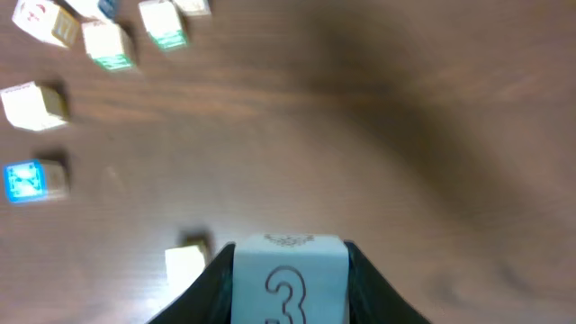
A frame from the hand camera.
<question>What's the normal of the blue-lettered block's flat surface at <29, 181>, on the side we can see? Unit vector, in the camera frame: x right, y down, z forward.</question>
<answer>[0.04, -0.09, -0.99]</answer>
